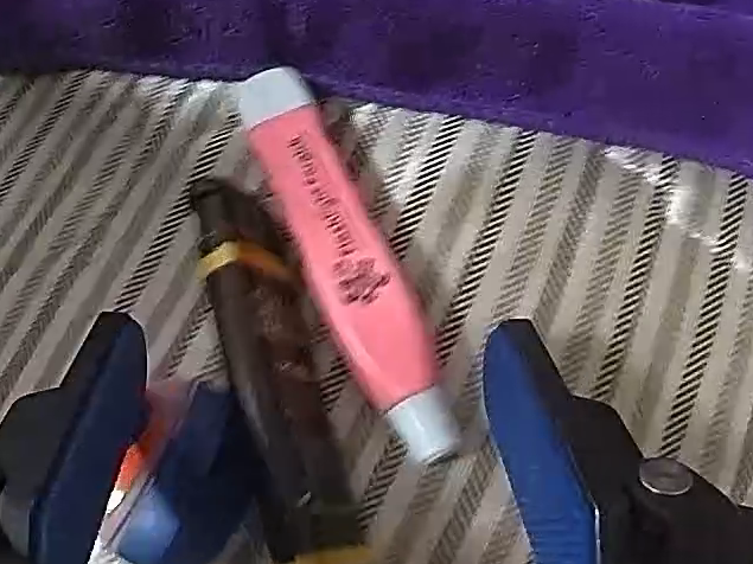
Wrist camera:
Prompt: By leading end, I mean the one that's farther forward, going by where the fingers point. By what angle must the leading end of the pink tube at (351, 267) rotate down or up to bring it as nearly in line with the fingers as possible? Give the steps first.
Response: Ends: upper (259, 72); lower (442, 460)
Axis, lower to upper (right, down, forward): [-0.41, -0.85, 0.33]
Fingers: [-0.08, -0.43, 0.90]
Result: Turn it down by 41 degrees

